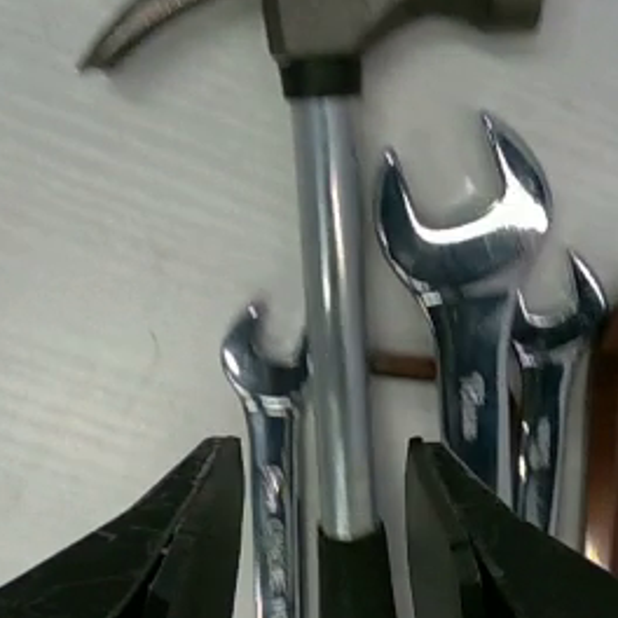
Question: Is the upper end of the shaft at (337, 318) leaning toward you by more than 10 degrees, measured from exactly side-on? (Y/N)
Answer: Y

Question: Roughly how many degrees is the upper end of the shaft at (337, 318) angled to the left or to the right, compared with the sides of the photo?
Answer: 3 degrees left

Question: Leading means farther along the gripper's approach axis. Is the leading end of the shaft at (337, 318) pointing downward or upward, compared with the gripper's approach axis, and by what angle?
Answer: 59 degrees up

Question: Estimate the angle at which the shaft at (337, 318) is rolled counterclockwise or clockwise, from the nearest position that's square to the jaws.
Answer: 3 degrees CCW

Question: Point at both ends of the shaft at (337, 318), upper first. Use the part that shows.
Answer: (326, 96) and (349, 539)

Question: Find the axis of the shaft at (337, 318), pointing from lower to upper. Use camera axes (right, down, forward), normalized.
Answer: [-0.06, -0.96, -0.29]

